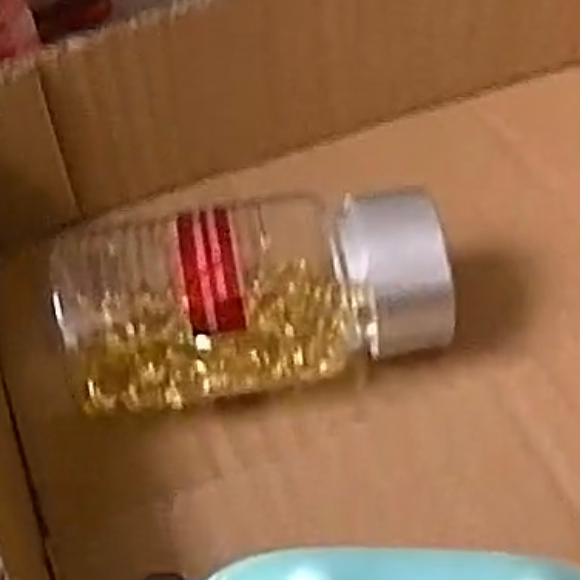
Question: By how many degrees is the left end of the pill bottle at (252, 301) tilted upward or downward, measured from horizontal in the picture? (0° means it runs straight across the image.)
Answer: 9 degrees downward.

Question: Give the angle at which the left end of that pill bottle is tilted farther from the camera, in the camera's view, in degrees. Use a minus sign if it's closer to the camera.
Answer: -1

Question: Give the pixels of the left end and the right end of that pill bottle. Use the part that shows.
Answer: (54, 331) and (450, 271)

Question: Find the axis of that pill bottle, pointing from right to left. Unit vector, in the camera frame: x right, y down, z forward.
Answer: x=-0.99, y=0.15, z=-0.05

